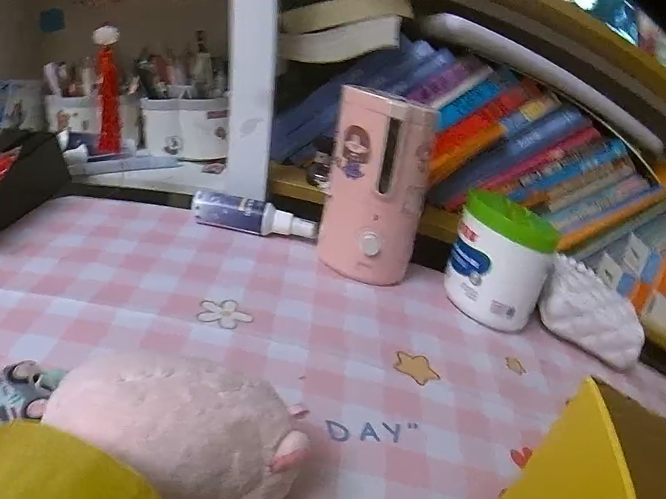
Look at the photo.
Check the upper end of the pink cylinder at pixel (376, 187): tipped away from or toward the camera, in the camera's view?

Toward

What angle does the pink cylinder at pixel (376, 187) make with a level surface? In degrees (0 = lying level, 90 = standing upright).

88°

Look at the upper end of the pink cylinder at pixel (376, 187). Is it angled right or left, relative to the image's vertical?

Right

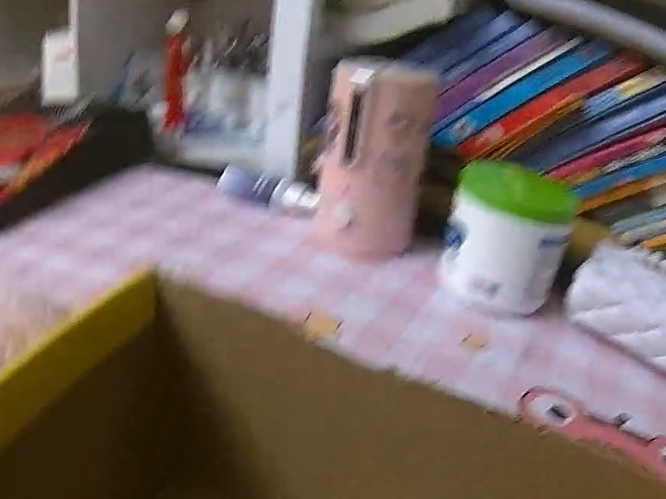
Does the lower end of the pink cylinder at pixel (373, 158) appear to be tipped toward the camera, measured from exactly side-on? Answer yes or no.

No

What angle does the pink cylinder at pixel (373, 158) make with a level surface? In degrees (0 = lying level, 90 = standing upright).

89°

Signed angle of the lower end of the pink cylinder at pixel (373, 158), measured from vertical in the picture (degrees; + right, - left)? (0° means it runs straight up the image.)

-9

